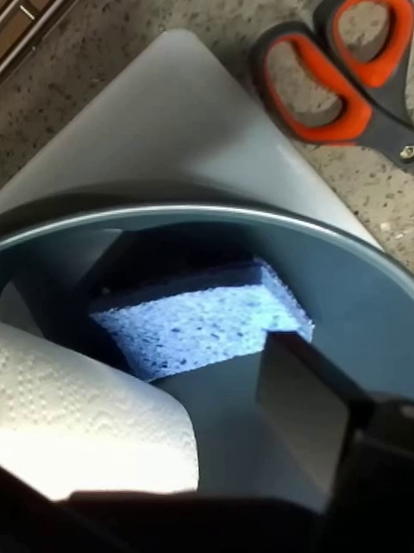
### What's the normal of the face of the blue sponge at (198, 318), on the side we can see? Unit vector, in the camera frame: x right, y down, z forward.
[-0.06, 0.75, -0.66]

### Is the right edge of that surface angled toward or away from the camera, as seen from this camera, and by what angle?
Toward by 7°

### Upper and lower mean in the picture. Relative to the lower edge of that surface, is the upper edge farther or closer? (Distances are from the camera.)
Closer

